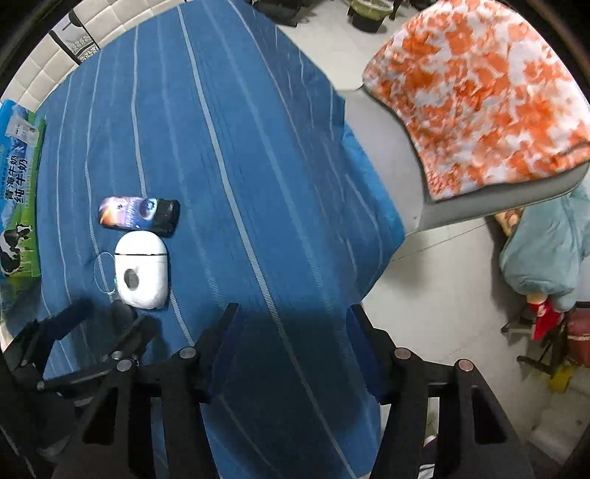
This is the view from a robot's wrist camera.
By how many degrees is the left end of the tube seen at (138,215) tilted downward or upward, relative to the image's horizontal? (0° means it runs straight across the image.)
Up by 3 degrees

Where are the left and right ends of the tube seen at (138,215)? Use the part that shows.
(98,213) and (179,217)

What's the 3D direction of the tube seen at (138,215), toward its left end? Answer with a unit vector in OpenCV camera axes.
x=-0.99, y=-0.10, z=-0.05

